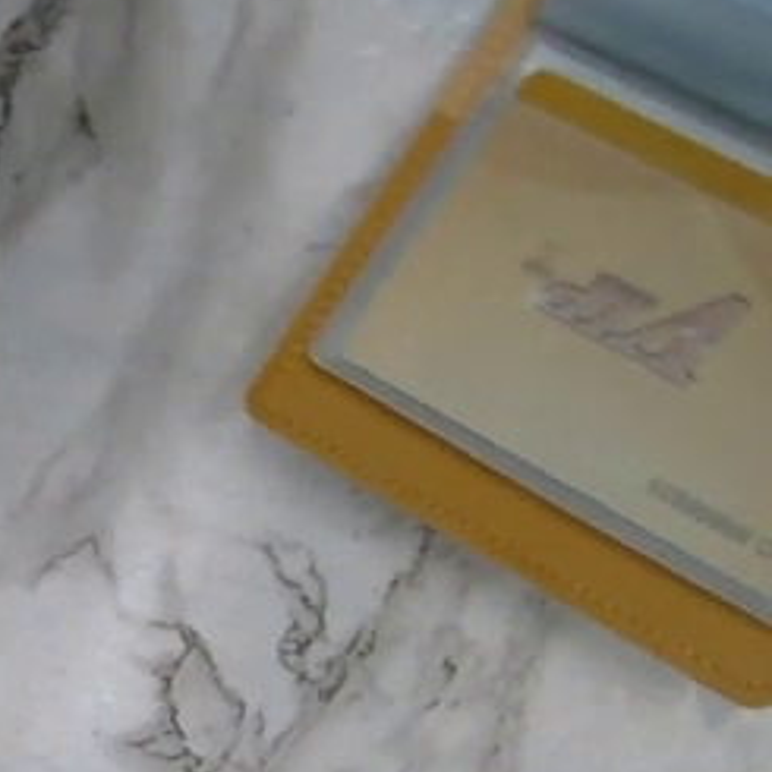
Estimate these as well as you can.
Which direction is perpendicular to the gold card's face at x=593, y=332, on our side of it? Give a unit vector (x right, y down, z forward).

(0.16, -0.17, -0.97)

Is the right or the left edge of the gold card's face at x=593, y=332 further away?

Right

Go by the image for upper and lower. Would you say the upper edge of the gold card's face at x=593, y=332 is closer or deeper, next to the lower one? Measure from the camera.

Deeper

